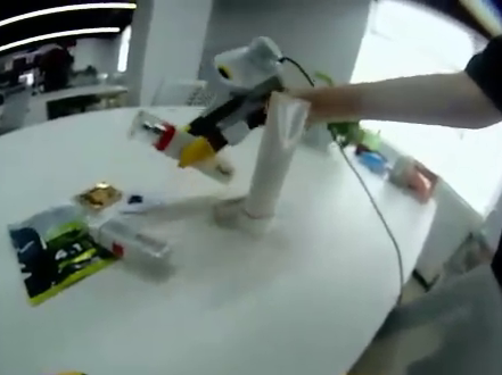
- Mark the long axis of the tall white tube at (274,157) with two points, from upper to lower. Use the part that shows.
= (291,96) and (256,220)
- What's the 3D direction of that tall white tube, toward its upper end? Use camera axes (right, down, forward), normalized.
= [0.23, -0.89, -0.39]
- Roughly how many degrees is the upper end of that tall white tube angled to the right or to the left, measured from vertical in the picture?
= 16 deg to the right.
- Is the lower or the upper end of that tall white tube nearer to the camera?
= The upper end.
